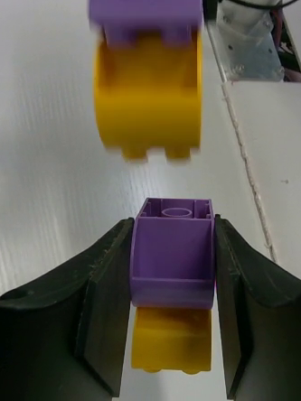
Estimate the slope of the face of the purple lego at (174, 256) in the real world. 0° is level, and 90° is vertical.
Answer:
28 deg
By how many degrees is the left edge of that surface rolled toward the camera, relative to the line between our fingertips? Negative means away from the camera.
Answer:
-2
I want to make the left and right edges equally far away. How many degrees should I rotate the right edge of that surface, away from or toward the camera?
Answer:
turn it away from the camera by 4 deg
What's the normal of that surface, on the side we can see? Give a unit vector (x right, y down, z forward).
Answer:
x=-0.14, y=-0.19, z=-0.97
